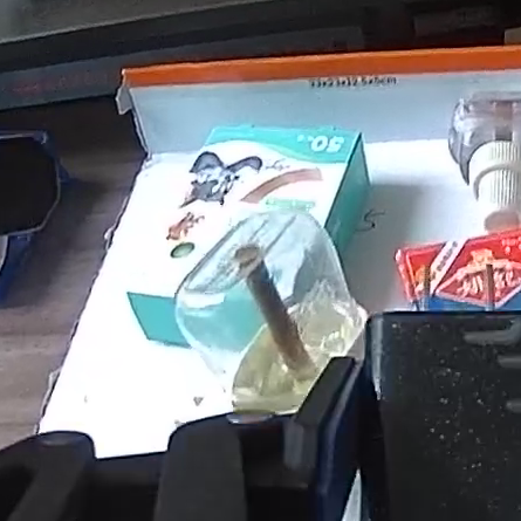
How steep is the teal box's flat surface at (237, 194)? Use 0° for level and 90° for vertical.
1°.
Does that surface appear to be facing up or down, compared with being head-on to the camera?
Up.
